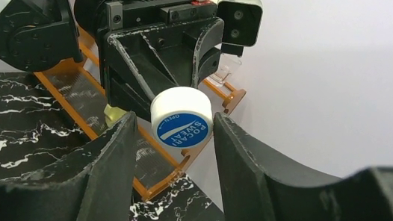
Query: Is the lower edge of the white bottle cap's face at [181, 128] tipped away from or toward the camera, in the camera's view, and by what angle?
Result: 47° away from the camera
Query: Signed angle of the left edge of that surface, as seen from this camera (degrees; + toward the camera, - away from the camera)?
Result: 2
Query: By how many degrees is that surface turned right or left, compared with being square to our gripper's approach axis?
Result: 0°
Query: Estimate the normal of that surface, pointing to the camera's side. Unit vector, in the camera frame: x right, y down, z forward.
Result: (0.06, 0.69, -0.72)
